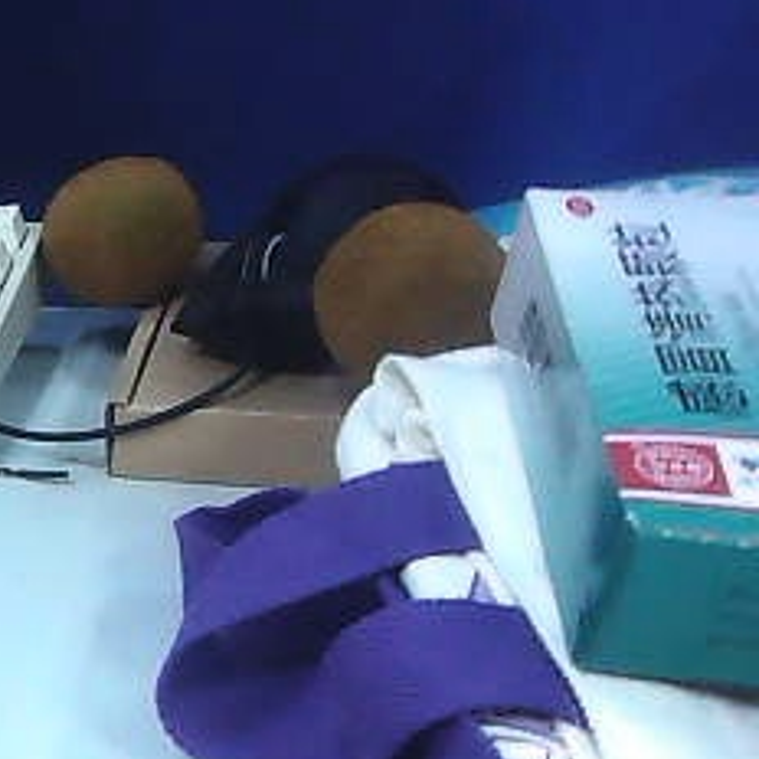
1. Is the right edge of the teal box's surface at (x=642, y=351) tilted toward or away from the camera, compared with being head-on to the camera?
Away from the camera.
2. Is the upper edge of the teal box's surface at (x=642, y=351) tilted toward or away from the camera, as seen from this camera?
Away from the camera.
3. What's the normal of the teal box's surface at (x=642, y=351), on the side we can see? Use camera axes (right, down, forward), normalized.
x=0.08, y=-0.87, z=-0.49
